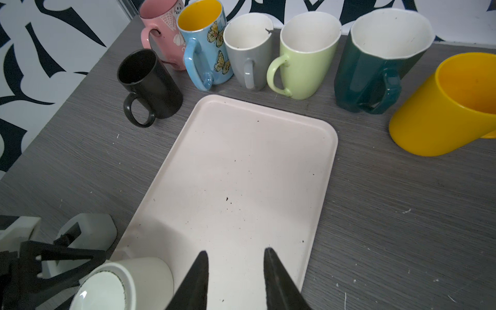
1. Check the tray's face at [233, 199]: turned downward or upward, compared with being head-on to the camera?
upward
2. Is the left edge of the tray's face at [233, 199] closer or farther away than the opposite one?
farther away
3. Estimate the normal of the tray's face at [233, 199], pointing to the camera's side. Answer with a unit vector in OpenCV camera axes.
[-0.15, -0.40, -0.90]
